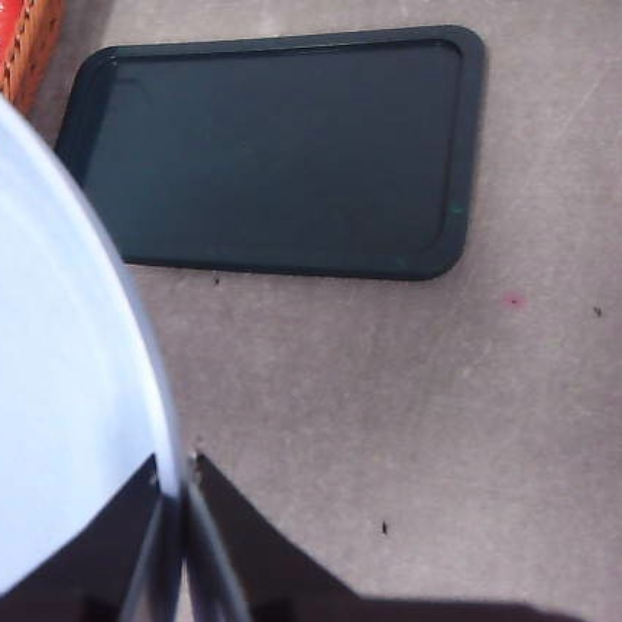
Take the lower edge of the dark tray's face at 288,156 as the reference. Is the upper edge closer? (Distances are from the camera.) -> no
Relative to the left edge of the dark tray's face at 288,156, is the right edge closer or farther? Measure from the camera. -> closer
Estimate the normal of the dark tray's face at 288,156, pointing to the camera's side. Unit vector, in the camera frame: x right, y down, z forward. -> [-0.12, -0.38, -0.92]
